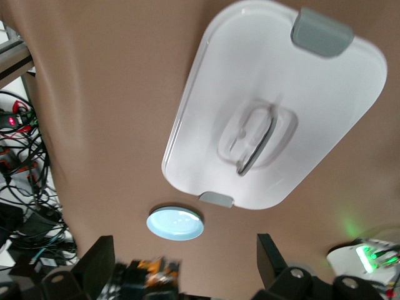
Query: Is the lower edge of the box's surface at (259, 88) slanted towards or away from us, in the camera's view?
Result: Away from us
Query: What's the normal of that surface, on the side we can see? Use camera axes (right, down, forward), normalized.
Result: x=-0.07, y=0.66, z=-0.74
